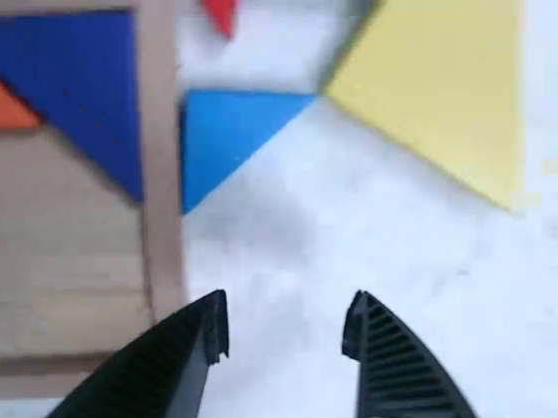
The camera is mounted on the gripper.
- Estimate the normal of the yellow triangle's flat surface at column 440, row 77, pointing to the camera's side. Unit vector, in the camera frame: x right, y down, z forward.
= [0.11, 0.25, -0.96]
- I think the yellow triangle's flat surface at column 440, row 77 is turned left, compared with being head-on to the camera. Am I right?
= no
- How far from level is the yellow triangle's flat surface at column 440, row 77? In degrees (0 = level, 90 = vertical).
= 4°
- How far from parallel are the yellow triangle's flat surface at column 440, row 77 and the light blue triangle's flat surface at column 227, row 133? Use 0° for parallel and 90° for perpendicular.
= 2°
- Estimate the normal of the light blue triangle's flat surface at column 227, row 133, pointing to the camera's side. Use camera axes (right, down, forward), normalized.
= [0.11, 0.29, -0.95]
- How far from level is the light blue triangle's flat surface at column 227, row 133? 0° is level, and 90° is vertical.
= 3°
